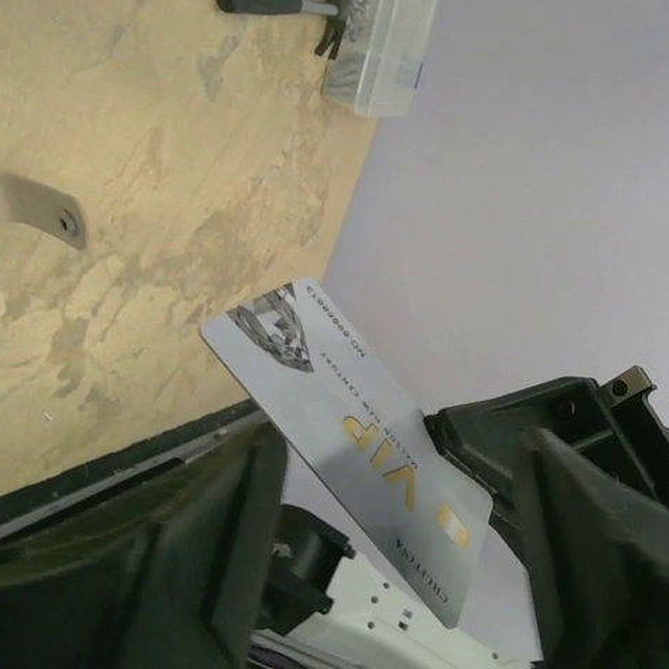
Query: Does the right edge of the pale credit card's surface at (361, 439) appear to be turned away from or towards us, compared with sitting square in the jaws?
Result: Away
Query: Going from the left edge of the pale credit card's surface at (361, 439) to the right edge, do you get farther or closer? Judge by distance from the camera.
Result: Farther
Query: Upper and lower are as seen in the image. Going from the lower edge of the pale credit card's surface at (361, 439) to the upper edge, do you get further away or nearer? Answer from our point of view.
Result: Further away
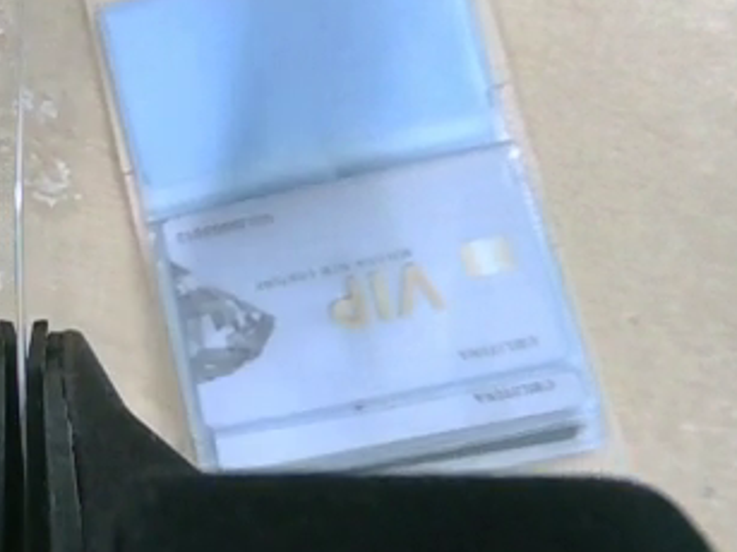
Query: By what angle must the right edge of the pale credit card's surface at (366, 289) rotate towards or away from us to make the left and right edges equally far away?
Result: Turn it towards us by 3°
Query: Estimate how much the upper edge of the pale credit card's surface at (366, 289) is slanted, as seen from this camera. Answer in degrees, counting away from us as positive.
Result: 8
